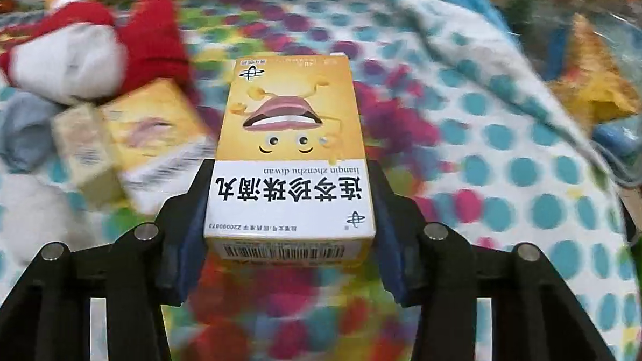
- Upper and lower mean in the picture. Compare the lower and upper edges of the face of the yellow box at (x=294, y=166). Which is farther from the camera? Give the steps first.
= Normal (right, down, forward): (0.05, -0.48, -0.88)
Result: The upper edge
